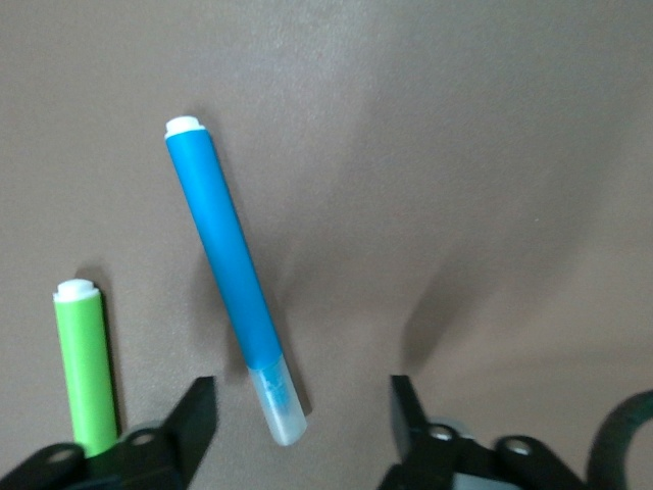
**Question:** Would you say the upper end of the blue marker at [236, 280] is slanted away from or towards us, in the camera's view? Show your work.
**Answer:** Ends: upper [180, 117]; lower [293, 443]
Axis, lower to upper (right, down, forward): (-0.28, -0.94, -0.18)
Result: towards

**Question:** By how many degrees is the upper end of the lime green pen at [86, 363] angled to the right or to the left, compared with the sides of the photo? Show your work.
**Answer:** Ends: upper [76, 278]; lower [97, 454]
Result: left by 7°

